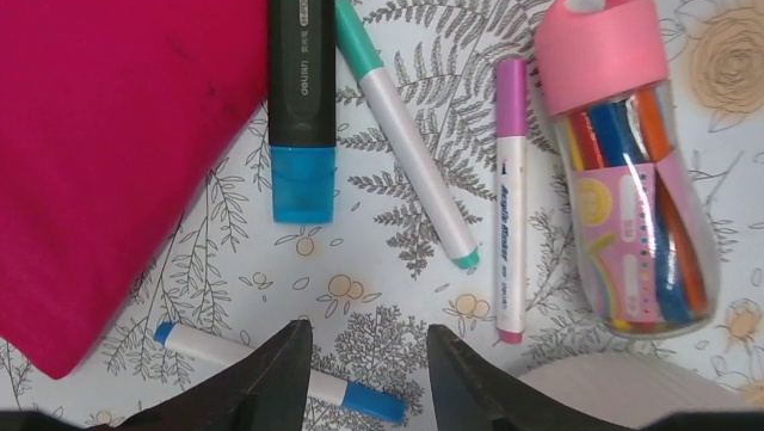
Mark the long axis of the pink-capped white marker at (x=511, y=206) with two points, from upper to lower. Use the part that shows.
(x=510, y=59) and (x=512, y=343)
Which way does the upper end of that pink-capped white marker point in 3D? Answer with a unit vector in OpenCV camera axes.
(-0.07, -0.99, -0.11)
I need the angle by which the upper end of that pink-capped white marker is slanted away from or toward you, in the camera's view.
7° toward
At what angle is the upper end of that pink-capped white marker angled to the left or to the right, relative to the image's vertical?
0°
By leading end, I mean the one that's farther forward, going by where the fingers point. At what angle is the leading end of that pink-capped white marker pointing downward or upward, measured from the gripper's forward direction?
54° up
